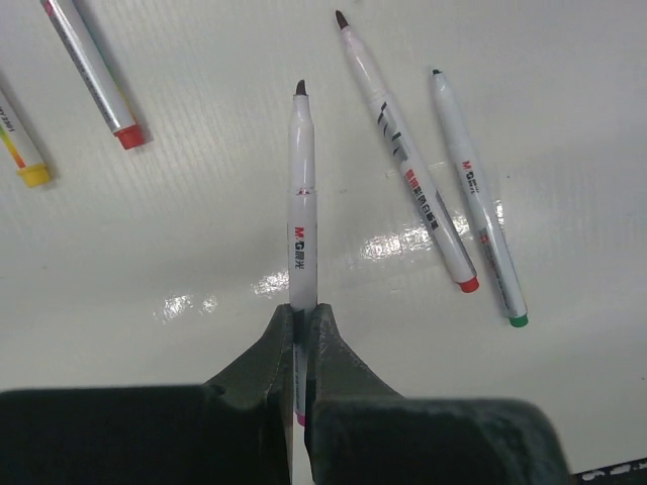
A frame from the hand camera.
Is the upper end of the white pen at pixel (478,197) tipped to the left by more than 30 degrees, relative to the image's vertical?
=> no
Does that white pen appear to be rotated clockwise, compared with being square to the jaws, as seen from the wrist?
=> no
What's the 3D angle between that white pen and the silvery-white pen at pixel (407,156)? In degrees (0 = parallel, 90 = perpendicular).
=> 5 degrees
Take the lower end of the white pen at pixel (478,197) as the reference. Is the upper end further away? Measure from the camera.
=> no
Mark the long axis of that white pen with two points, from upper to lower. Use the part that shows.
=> (434,69) and (521,326)
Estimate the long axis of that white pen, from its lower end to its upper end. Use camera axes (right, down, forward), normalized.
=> [-0.43, -0.85, -0.30]
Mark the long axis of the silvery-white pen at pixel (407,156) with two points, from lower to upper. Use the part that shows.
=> (472,291) and (336,12)
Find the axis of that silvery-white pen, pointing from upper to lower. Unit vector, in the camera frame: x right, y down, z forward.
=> [0.49, 0.83, 0.26]
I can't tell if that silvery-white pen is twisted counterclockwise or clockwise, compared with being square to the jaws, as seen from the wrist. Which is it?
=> counterclockwise
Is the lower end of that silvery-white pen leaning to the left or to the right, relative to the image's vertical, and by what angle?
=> to the right by 26 degrees
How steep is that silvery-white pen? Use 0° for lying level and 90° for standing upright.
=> 3 degrees
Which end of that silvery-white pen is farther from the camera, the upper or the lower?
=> the lower end
